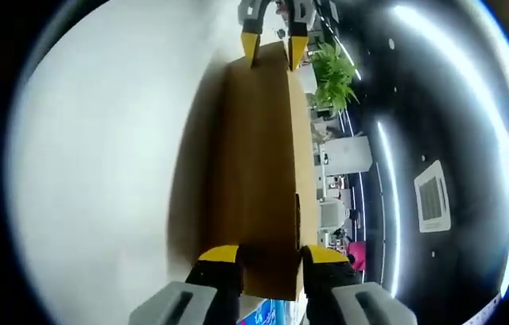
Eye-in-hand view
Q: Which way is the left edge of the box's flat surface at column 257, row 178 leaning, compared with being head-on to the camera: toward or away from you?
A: Away.
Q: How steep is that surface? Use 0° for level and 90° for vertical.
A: 89°.
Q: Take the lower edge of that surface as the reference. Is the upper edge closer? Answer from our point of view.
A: Nope.
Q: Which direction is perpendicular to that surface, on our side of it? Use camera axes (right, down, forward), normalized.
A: x=-0.45, y=-0.33, z=-0.83
